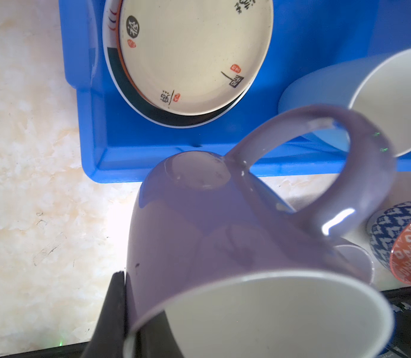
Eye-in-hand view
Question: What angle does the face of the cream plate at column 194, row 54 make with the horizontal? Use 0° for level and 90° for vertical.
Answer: 2°

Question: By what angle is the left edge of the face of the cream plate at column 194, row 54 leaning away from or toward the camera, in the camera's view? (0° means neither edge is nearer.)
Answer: Toward by 17°

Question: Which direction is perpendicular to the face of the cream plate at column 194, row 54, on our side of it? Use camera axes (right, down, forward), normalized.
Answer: x=0.35, y=0.30, z=-0.89

